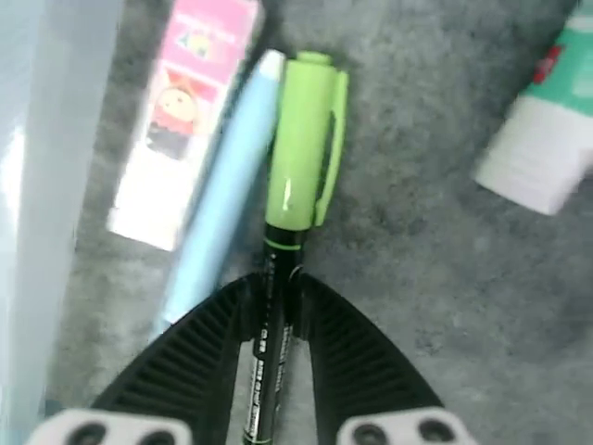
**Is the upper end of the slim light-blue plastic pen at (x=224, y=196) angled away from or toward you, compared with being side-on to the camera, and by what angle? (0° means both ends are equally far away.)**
Toward by 15 degrees.

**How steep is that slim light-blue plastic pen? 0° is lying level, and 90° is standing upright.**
5 degrees.

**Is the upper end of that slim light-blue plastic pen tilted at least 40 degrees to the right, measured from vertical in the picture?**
Nope.

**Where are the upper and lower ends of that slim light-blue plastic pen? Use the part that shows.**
(x=277, y=51) and (x=169, y=341)

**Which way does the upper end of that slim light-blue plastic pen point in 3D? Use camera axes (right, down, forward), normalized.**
(0.38, -0.90, -0.23)

